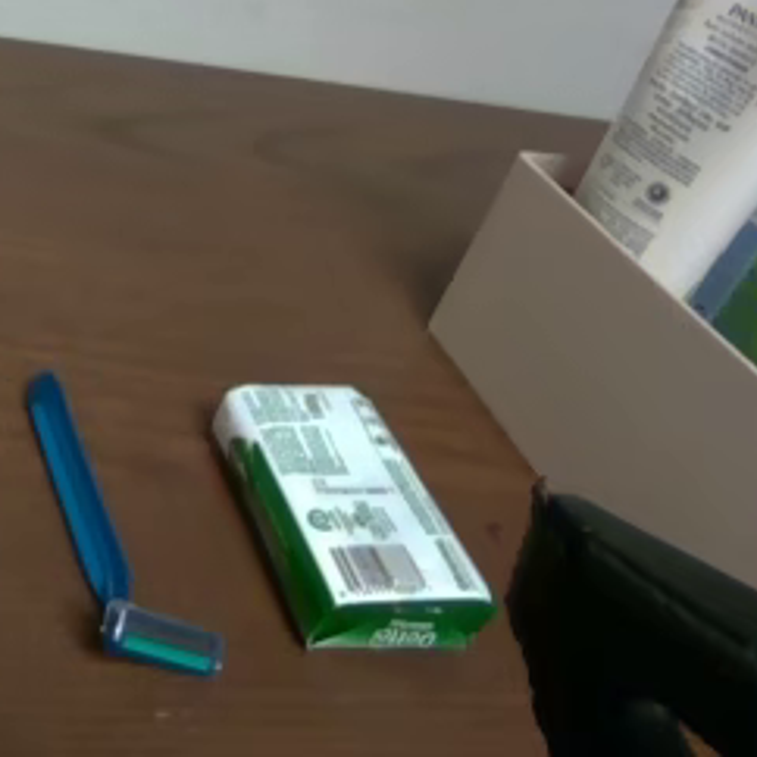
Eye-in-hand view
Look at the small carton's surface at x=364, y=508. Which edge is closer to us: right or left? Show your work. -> Normal (right, down, forward): [0.38, -0.72, -0.58]
Result: left
